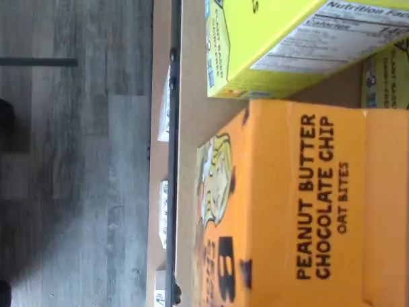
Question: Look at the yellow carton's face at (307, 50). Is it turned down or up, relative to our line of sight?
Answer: down

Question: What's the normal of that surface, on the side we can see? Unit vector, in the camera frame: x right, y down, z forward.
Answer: x=-0.03, y=1.00, z=-0.08

